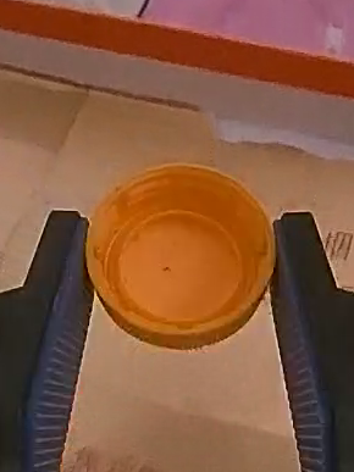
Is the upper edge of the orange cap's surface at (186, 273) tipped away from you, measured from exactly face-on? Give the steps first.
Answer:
Normal (right, down, forward): (-0.17, -0.35, -0.92)
Result: Yes.
